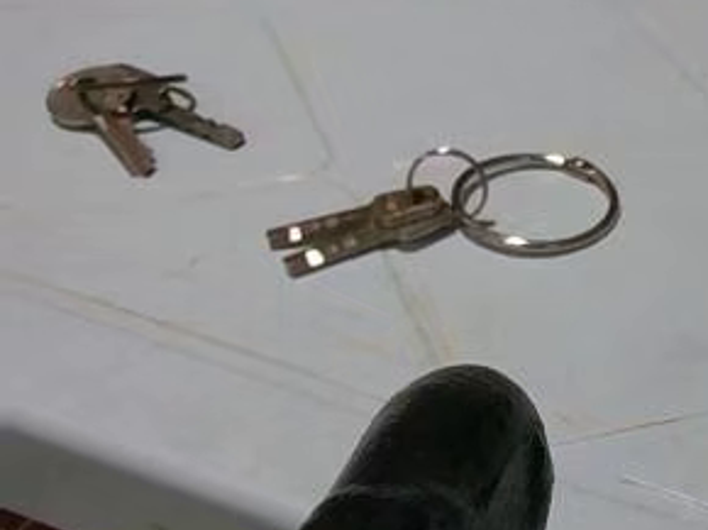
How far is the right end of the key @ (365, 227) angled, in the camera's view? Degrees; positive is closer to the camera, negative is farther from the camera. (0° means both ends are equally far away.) -5
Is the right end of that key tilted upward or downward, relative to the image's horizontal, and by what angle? 17° upward.
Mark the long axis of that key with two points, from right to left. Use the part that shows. (453, 201) and (273, 255)
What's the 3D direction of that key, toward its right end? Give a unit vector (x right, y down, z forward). (0.94, -0.34, 0.06)
